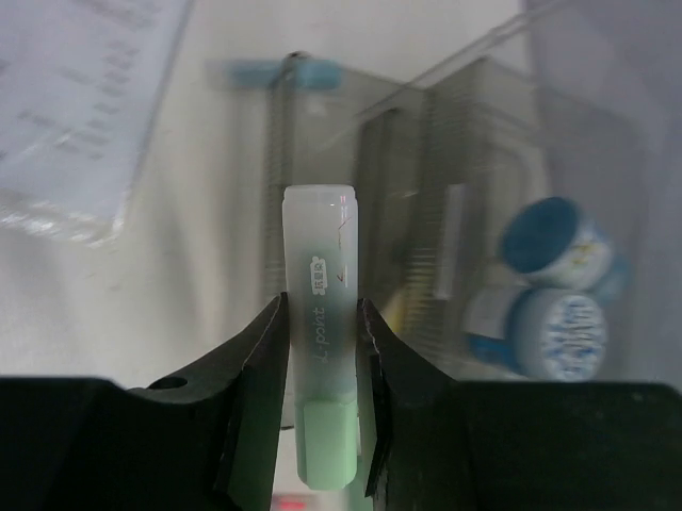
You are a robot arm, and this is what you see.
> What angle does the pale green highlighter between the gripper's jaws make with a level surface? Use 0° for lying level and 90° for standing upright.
8°
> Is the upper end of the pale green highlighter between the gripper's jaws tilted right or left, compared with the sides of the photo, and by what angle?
left by 1°
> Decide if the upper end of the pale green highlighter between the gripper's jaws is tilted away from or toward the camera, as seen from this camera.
toward the camera
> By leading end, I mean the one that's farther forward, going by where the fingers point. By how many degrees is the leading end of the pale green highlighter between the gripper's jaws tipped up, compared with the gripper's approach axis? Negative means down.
50
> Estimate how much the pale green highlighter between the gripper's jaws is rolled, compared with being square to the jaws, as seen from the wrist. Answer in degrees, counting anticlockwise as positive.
2
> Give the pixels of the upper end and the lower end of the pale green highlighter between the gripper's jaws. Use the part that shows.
(x=321, y=184) and (x=328, y=490)
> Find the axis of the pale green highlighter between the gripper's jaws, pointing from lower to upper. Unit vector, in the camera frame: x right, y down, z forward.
(-0.01, -0.98, -0.18)
